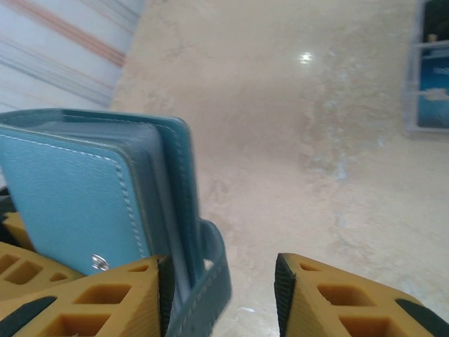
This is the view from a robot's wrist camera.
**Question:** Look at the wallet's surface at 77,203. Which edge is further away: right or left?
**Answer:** the left edge

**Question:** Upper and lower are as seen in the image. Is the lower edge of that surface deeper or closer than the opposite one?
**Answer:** deeper

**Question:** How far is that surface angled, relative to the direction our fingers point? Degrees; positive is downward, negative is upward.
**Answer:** 3

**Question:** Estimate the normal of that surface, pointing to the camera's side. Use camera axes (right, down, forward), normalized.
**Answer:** (-0.40, 0.46, -0.79)

